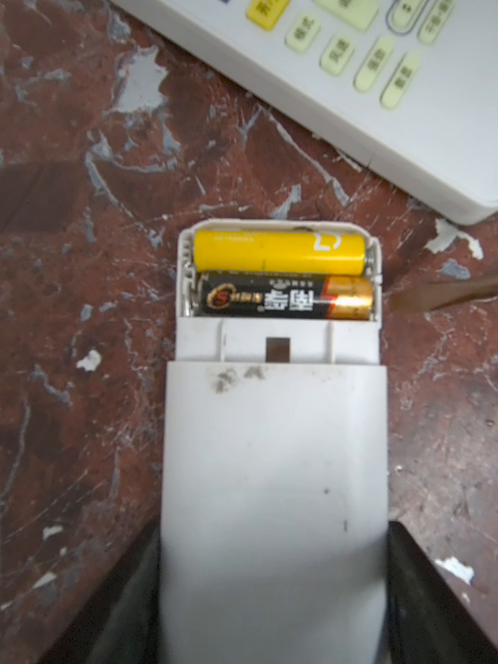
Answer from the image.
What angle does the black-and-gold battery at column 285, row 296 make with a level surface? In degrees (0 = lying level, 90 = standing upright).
2°.
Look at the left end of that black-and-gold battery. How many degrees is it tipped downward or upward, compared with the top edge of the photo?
Up by 3°.
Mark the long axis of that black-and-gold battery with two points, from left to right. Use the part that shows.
column 198, row 292 and column 373, row 300
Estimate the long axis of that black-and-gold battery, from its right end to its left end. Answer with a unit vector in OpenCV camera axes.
[-1.00, -0.04, 0.06]
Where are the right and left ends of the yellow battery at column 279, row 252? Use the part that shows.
column 365, row 257 and column 193, row 248
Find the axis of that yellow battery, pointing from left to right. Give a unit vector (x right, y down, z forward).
[1.00, 0.05, -0.07]
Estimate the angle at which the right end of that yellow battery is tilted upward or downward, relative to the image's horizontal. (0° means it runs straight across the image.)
Down by 3°.
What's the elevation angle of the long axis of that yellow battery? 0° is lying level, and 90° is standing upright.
3°.
